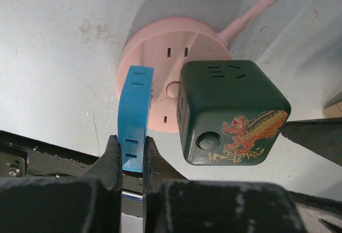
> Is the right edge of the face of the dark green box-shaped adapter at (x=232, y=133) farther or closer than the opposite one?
farther
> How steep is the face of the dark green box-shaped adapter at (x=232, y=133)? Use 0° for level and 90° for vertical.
4°
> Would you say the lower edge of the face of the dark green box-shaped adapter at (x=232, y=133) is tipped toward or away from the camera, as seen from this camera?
away
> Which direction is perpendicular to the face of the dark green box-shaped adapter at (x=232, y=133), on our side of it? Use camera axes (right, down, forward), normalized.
[0.11, 0.60, -0.79]
